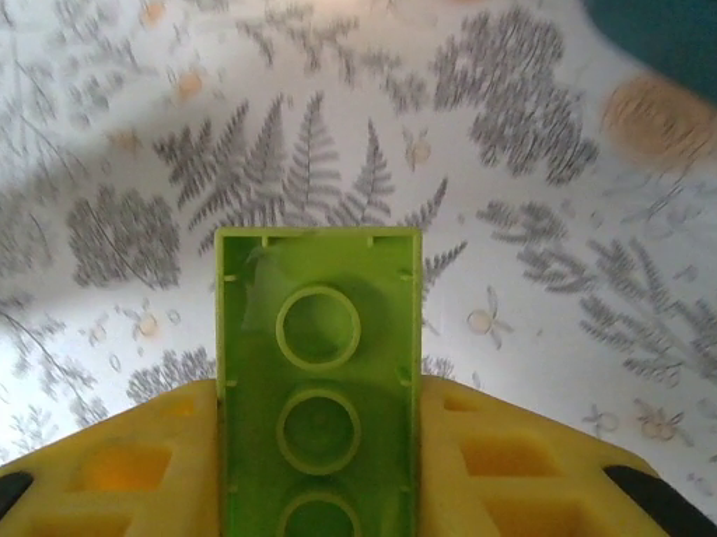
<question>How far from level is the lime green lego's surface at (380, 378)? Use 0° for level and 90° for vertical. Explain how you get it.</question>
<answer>Normal (right, down, forward): (0.06, 0.07, -1.00)
Up: (-0.22, -0.18, -0.96)
Result: 22°</answer>
